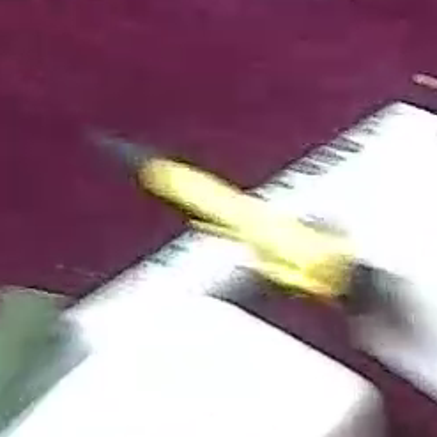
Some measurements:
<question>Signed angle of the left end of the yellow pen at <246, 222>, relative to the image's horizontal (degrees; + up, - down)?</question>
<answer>30</answer>
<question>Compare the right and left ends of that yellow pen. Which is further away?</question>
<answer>Left.</answer>
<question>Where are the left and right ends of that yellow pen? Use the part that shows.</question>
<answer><132, 157> and <358, 289></answer>
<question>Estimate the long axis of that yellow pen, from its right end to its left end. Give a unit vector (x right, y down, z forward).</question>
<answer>[-0.50, -0.30, 0.81]</answer>
